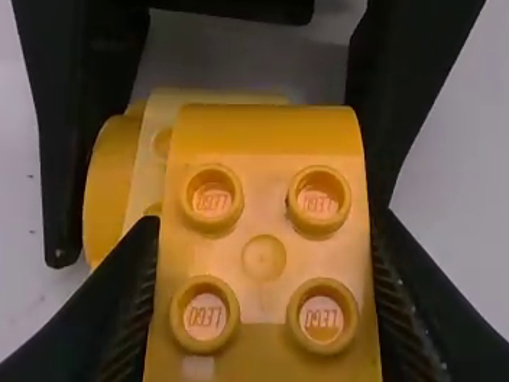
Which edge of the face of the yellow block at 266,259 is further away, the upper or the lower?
upper
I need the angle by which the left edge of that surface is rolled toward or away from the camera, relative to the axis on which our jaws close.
0 degrees
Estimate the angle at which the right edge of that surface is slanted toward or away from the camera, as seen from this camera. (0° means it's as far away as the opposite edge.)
0 degrees
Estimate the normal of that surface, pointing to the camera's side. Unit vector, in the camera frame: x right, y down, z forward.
[-0.01, -0.26, -0.96]
